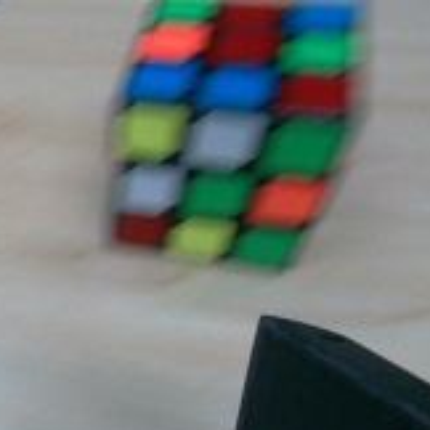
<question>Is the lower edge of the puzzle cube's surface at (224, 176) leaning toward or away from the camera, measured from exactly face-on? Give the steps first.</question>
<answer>Normal (right, down, forward): x=-0.07, y=0.58, z=-0.81
Result: away from the camera</answer>
